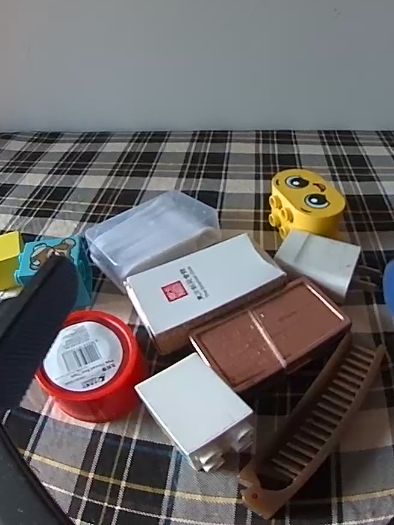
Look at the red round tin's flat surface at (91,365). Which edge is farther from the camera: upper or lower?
upper
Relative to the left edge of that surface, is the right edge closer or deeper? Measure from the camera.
closer
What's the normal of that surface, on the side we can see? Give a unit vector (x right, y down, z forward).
[-0.07, -0.70, -0.71]
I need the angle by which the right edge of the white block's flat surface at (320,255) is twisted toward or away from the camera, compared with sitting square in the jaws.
1° toward
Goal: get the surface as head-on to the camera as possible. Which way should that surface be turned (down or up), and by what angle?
turn it 45° down
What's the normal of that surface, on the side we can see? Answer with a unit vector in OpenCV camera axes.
[-0.06, -0.69, -0.72]
